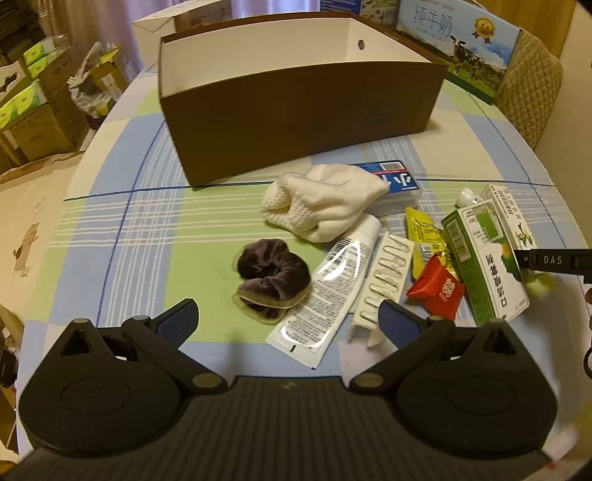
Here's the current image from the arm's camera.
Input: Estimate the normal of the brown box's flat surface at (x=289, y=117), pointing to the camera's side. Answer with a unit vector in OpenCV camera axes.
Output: x=0.38, y=0.81, z=-0.45
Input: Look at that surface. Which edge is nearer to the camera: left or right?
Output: The left edge.
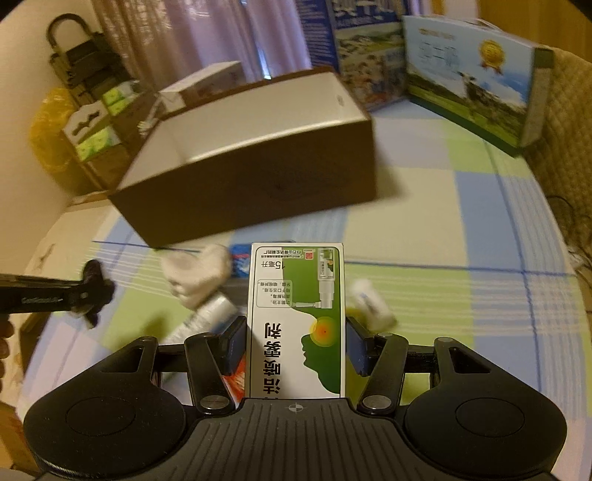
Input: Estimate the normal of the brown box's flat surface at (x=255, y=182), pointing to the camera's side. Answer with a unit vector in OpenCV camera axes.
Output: x=0.08, y=0.76, z=-0.64
